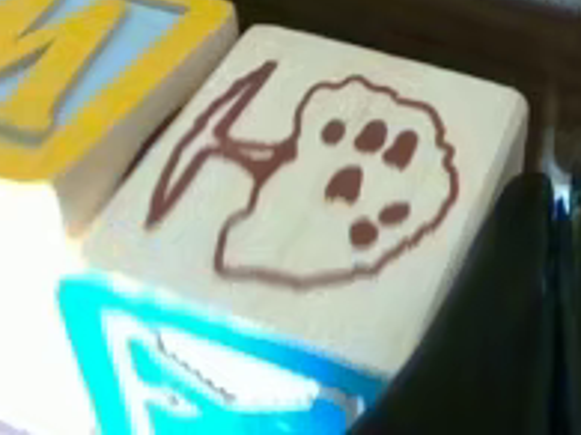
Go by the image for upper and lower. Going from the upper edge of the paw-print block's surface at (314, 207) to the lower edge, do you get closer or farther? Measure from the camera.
Closer.
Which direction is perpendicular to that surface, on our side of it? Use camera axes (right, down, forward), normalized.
[-0.10, -0.54, -0.84]
